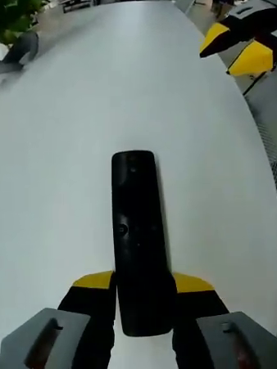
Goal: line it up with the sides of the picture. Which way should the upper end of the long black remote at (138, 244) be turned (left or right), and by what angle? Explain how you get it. Ends: upper (130, 151); lower (149, 335)
Result: turn it right by 6°
